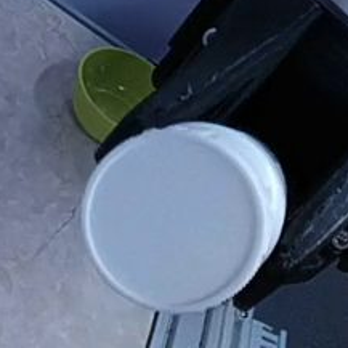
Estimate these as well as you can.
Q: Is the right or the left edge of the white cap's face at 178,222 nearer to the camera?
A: right
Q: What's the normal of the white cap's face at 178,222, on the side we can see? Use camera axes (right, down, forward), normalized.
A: x=-0.24, y=0.05, z=-0.97
